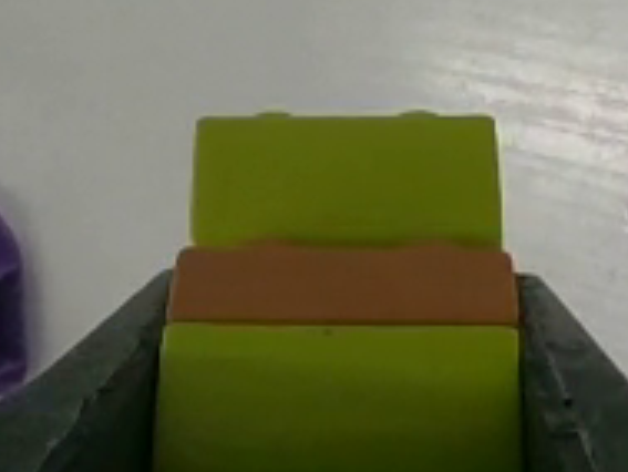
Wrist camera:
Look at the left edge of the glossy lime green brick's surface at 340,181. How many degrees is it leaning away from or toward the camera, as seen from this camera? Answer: 2 deg away
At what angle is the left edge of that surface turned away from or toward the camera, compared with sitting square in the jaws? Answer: 1 deg toward
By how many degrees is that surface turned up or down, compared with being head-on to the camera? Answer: 24 deg up
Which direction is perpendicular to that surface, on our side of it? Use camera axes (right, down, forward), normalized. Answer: [-0.04, -0.37, -0.93]
